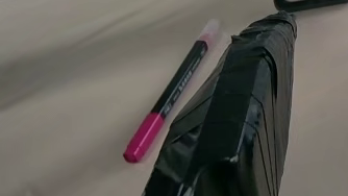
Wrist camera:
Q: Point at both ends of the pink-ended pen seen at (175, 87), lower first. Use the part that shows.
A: (128, 162) and (217, 21)
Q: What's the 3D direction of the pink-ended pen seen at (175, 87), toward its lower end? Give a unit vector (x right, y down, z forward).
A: x=-0.40, y=0.69, z=-0.60
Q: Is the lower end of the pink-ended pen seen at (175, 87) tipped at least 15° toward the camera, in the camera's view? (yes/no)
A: Yes.
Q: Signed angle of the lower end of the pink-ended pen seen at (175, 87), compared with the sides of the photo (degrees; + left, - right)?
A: 32
